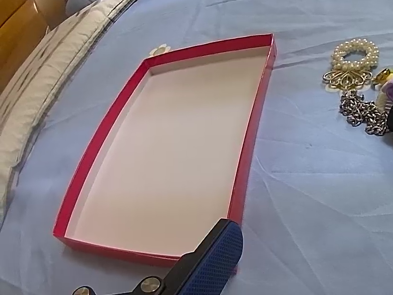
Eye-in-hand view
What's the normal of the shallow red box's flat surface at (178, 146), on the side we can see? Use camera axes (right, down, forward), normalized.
(-0.42, -0.64, -0.64)
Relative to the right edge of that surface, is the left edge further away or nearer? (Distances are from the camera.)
further away
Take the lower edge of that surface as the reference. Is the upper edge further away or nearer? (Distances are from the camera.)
further away
